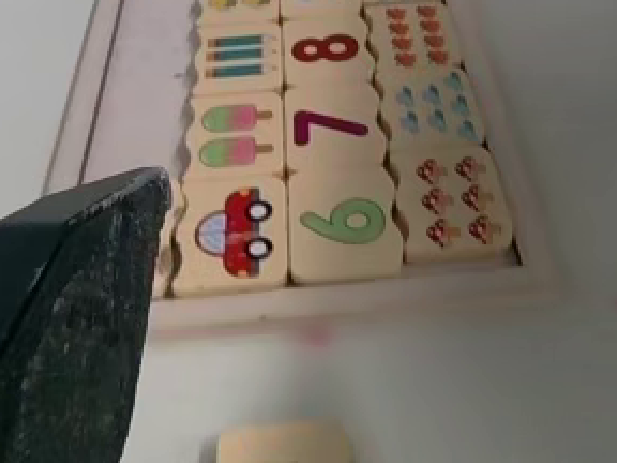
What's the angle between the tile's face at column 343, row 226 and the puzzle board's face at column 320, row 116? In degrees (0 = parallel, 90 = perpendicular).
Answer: 2 deg
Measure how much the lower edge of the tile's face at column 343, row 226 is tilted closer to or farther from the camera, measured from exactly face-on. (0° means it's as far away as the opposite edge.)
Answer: 41 deg closer
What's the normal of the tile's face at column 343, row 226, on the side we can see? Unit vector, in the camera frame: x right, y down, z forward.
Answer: (-0.03, -0.65, -0.76)
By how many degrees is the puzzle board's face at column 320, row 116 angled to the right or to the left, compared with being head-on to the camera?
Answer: 5 deg left
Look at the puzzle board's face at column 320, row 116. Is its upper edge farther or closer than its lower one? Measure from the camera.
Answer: farther
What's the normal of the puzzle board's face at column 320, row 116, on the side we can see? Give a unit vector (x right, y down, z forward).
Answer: (-0.07, -0.65, -0.75)
